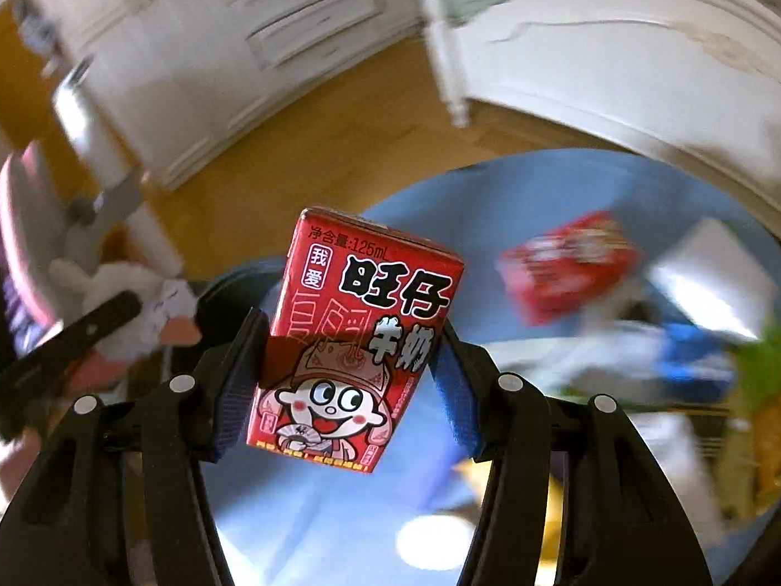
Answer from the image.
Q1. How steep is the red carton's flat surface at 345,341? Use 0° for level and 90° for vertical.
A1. 49°

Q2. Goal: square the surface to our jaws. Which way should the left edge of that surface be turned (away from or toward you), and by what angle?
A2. Turn it toward me by 2°

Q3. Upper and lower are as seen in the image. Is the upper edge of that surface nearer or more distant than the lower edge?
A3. Nearer

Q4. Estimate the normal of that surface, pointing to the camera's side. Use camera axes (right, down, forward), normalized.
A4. (0.11, 0.29, -0.95)

